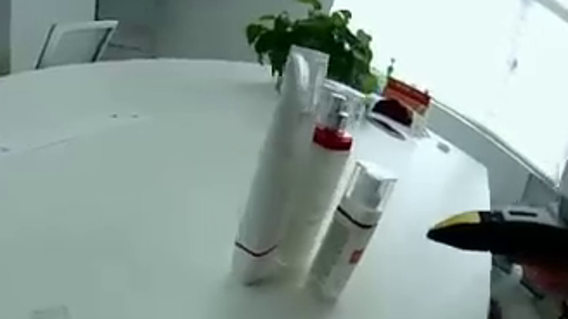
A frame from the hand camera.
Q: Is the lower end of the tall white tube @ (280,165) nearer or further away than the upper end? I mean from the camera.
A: further away
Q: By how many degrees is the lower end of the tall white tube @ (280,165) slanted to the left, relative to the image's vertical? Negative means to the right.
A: 16
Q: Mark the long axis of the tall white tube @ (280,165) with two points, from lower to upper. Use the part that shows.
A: (243,282) and (311,49)
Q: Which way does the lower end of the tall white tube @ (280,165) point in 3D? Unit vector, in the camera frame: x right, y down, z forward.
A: [-0.28, 0.90, 0.34]
